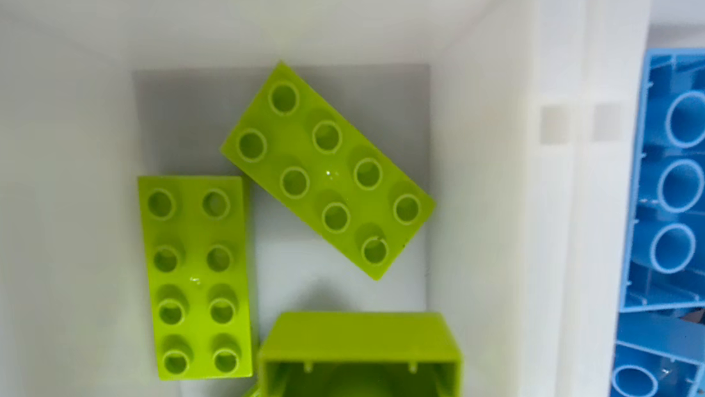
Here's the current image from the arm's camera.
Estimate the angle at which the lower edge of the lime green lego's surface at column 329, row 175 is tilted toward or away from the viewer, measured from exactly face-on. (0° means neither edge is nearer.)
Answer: away from the viewer by 1 deg
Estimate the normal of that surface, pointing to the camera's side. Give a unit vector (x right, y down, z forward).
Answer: (0.02, 0.07, -1.00)
